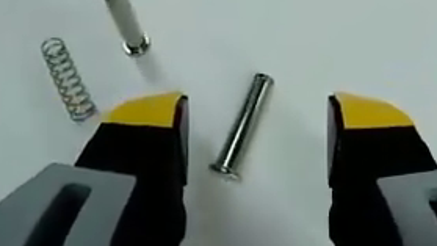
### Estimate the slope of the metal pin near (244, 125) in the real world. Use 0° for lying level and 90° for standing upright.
2°

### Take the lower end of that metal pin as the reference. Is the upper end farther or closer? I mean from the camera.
farther

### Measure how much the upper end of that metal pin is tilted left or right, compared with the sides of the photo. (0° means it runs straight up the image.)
right by 23°

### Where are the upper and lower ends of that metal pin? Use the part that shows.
(265, 74) and (221, 175)

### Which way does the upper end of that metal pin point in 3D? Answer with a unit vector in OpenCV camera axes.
(0.40, -0.89, 0.21)

